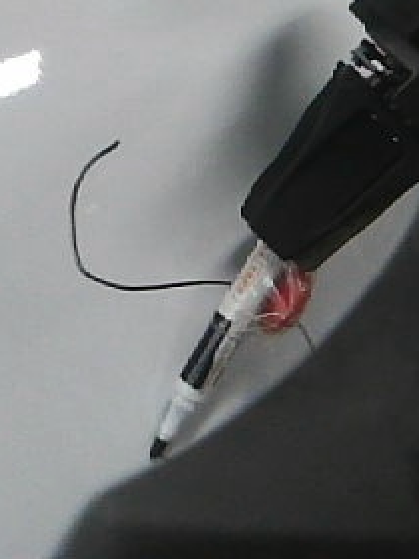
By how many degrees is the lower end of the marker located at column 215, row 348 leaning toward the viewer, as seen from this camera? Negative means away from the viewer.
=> -25
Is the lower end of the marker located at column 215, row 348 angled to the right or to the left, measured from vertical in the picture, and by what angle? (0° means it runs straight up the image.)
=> 31° to the left
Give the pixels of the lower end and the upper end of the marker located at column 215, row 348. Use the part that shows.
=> column 149, row 457 and column 274, row 249
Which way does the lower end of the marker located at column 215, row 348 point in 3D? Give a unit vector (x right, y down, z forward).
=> [-0.46, 0.81, 0.37]
